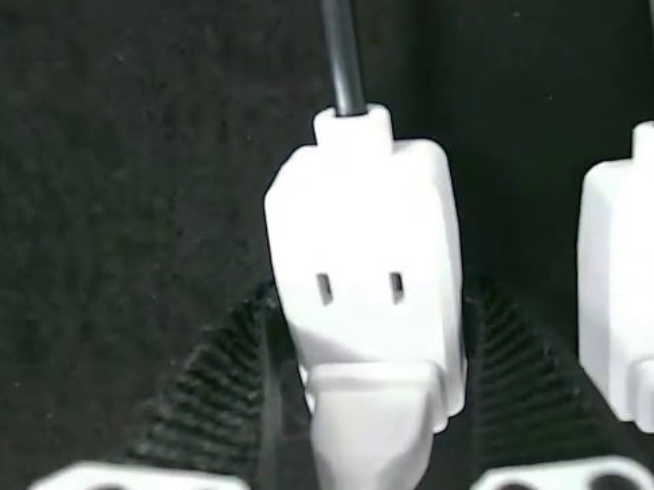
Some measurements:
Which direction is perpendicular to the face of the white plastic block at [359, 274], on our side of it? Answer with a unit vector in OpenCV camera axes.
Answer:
(-0.20, 0.39, -0.90)
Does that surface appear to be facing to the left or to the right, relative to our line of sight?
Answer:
to the left
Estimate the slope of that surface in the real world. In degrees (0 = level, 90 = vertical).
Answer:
5°
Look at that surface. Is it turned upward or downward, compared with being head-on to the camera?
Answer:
downward
